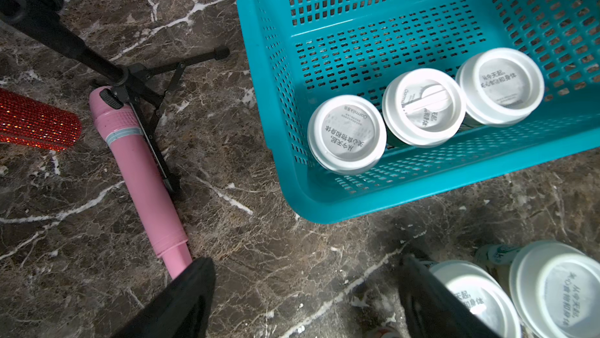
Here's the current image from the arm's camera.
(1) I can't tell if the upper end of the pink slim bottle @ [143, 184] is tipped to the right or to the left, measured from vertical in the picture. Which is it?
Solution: left
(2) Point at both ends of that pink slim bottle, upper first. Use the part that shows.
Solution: [101, 87] and [183, 272]
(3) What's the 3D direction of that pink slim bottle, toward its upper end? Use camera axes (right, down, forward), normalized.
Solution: (-0.50, -0.86, 0.04)
